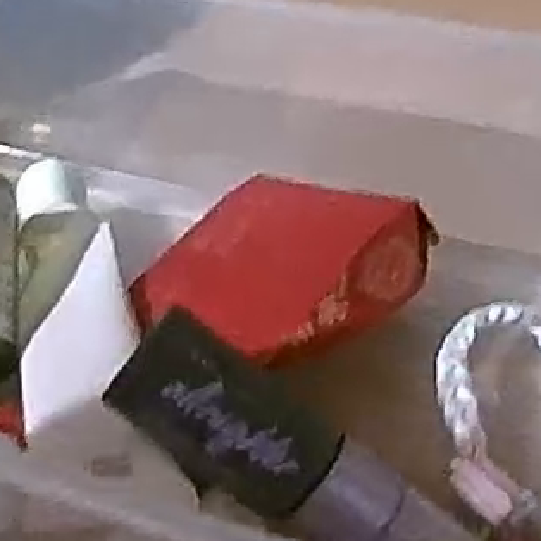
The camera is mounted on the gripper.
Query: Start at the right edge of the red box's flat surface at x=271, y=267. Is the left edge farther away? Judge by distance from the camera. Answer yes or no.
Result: yes
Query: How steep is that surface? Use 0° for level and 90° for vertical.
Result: 9°
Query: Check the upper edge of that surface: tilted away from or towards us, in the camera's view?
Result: away
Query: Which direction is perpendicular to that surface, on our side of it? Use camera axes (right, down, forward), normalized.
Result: [-0.23, -0.71, -0.66]
